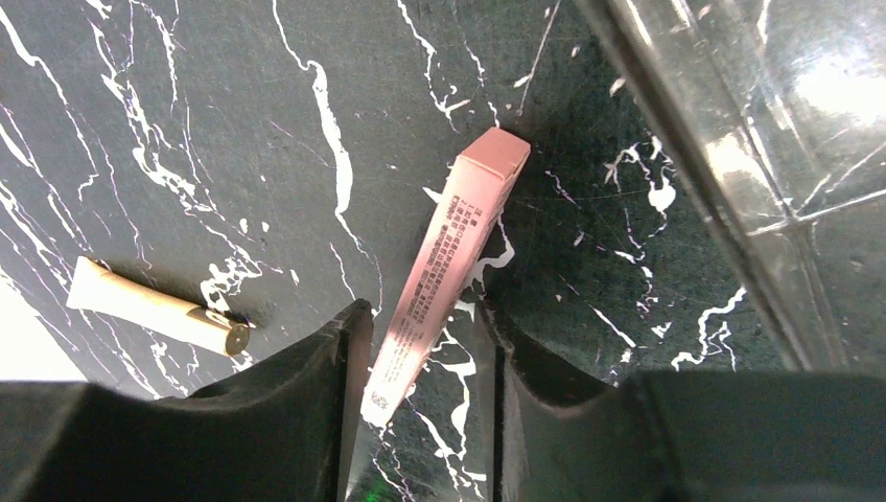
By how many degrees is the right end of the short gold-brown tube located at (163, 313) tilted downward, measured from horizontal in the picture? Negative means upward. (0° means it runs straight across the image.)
20
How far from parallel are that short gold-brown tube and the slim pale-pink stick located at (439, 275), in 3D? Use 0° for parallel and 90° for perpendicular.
70°.
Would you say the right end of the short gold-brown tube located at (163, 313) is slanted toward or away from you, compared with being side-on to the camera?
Toward me.
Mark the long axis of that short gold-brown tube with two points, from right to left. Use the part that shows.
(247, 344) and (65, 278)
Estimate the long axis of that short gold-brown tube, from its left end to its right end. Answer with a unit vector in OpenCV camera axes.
(0.92, 0.21, -0.34)
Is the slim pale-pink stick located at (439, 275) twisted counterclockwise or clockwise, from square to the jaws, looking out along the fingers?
Clockwise.
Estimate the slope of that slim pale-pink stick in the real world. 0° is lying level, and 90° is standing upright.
3°.
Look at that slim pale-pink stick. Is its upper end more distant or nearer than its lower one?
Nearer.
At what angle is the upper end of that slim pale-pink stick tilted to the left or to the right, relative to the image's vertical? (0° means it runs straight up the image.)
To the right by 24°.
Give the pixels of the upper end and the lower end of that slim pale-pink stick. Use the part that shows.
(503, 129) and (373, 425)
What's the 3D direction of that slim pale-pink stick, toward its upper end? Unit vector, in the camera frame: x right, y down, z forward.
(0.30, -0.72, -0.63)
